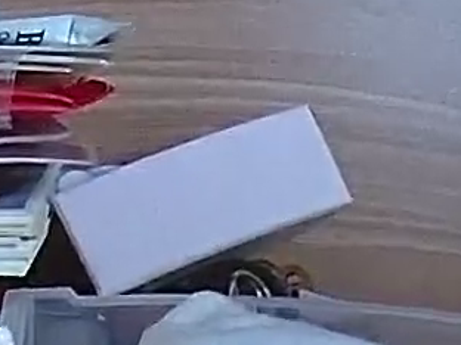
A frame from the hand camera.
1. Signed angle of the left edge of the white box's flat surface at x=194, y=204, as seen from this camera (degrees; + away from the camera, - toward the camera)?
-6
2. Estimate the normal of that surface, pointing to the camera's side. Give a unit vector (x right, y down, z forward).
[0.14, -0.15, -0.98]
